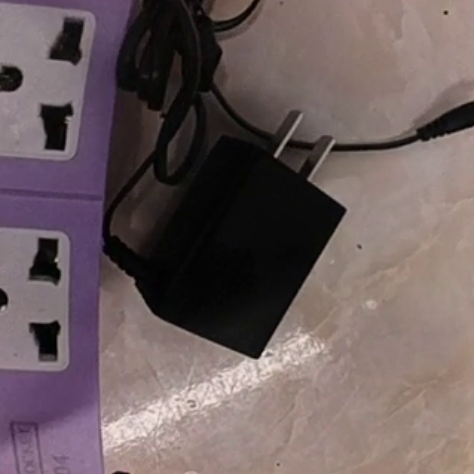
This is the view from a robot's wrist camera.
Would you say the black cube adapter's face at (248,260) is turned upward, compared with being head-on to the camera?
No.

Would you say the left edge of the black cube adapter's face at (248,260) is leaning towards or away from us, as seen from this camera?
Towards us.

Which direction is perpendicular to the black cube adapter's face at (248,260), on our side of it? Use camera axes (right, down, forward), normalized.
[0.31, 0.24, -0.92]

